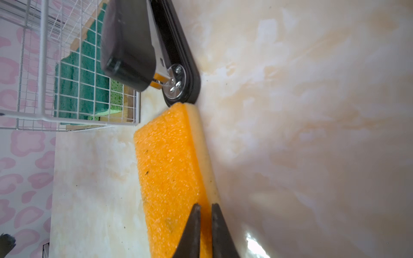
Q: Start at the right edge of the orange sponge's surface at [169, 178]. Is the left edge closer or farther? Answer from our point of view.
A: Farther.
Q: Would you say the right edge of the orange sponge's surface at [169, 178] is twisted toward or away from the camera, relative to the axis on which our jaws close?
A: Toward.
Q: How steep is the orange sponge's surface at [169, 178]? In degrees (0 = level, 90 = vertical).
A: 1 degree.
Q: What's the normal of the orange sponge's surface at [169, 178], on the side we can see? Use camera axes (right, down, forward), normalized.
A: x=-0.58, y=-0.06, z=-0.81
